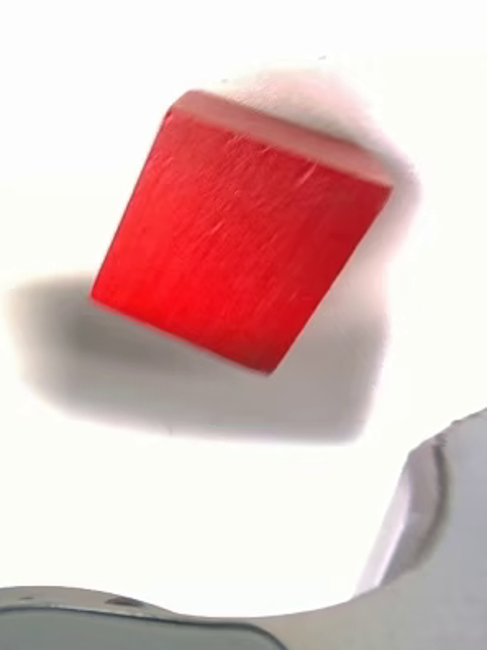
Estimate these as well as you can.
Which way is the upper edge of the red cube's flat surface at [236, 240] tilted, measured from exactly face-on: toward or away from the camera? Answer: toward
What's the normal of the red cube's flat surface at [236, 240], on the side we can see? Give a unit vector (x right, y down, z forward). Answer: (-0.05, 0.36, -0.93)
